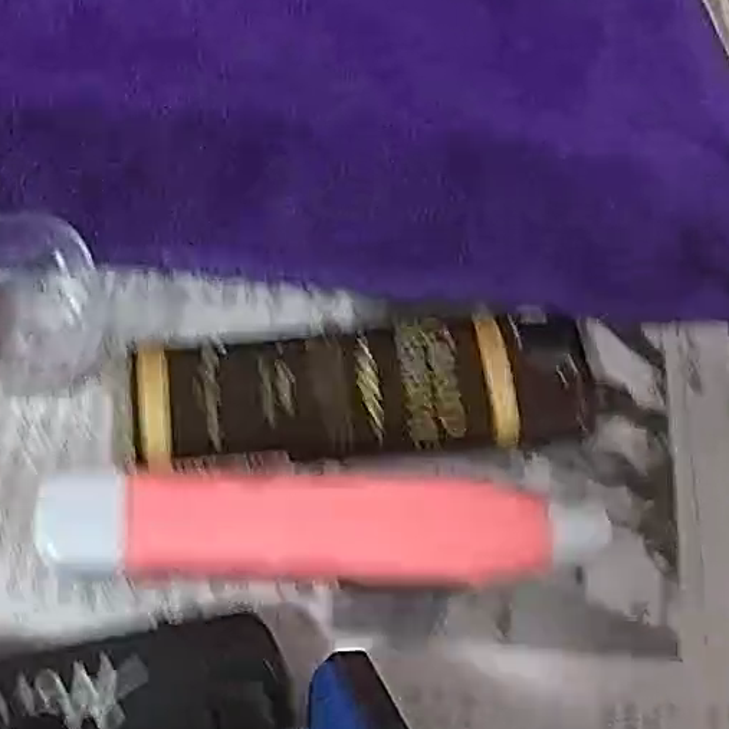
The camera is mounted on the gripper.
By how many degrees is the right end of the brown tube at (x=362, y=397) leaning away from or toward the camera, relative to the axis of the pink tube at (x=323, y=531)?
away from the camera by 2°

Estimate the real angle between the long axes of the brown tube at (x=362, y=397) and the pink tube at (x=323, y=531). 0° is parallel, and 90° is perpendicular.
5°

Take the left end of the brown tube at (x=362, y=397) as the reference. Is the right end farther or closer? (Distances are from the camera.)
farther

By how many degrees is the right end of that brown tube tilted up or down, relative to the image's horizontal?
up by 5°

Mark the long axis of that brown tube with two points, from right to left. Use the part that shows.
(x=596, y=378) and (x=127, y=417)

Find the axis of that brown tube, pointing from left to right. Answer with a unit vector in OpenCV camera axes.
x=0.98, y=-0.08, z=0.18

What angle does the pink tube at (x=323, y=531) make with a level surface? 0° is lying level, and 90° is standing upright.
0°

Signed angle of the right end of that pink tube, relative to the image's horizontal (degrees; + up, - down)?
0

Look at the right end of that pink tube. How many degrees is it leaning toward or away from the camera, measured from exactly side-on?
away from the camera by 7°

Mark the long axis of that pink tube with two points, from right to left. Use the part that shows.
(x=611, y=529) and (x=33, y=526)

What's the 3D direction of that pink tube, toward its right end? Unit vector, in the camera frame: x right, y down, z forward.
x=0.99, y=0.01, z=0.15

